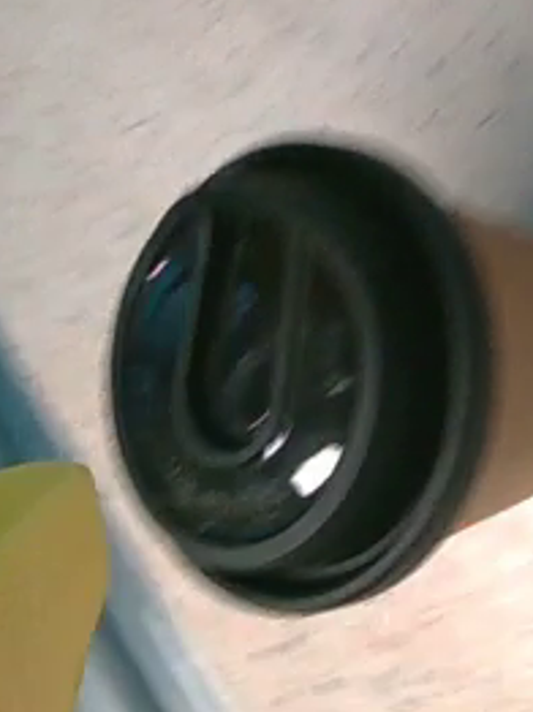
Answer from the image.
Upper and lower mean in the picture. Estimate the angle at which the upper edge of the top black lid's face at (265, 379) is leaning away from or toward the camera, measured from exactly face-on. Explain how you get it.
Normal (right, down, forward): x=-0.69, y=-0.01, z=-0.72
Result: 0°
